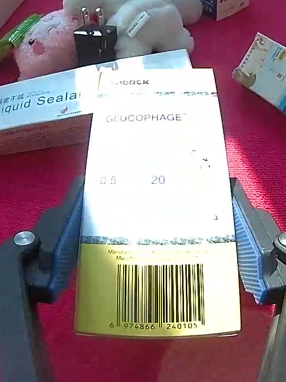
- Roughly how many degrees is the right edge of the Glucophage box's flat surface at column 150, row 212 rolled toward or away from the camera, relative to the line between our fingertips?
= 2° toward.
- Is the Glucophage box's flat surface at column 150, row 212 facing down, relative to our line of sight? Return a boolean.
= False
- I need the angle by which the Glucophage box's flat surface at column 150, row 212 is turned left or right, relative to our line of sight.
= 3° left.
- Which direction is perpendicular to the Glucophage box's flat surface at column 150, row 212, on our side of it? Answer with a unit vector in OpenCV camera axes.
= x=-0.07, y=-0.36, z=-0.93
